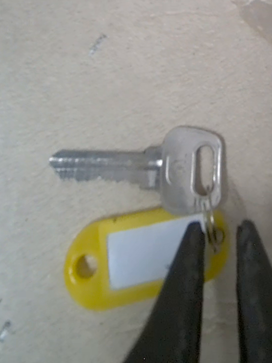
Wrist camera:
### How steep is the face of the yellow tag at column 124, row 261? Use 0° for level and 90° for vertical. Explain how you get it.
Normal (right, down, forward): (0.01, 0.13, -0.99)
Up: (-0.01, 0.16, -0.99)
Result: 2°

